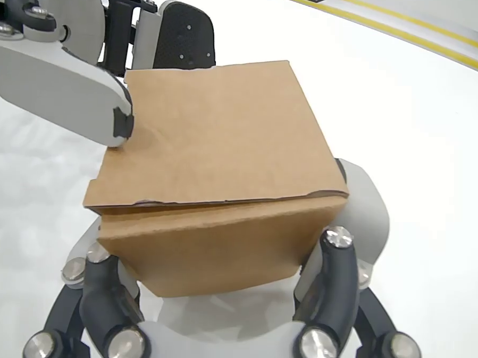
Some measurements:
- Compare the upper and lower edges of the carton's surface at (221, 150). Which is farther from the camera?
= upper
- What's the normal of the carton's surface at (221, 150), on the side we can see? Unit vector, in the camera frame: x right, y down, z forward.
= x=0.03, y=-0.57, z=-0.82
